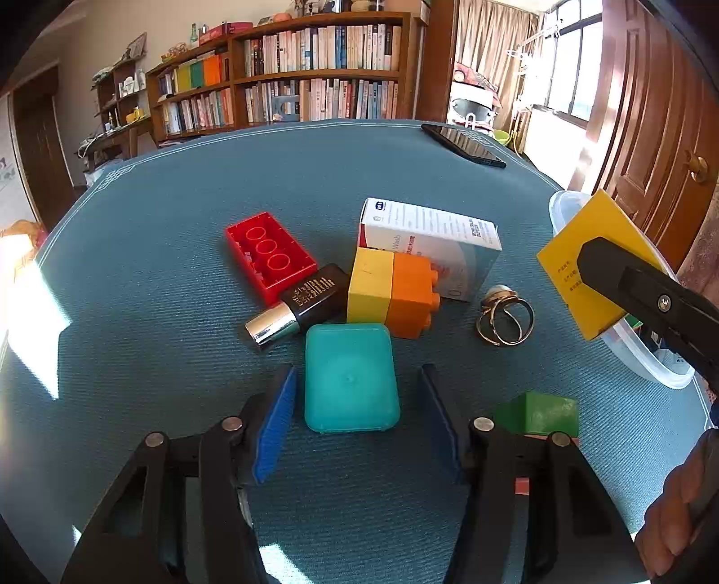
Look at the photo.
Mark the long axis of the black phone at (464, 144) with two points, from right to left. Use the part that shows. (504, 168) and (421, 124)
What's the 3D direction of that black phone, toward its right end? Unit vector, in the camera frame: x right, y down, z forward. (0.47, 0.68, -0.56)
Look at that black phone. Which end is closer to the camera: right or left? right
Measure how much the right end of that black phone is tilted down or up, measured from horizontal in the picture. 28° down
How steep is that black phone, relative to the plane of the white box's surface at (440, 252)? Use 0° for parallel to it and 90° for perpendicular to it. 54°
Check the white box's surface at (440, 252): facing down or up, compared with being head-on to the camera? down
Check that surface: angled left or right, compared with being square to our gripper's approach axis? left
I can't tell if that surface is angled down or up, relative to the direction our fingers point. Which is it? down
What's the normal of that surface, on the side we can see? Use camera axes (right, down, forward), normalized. (-0.14, 0.71, -0.69)
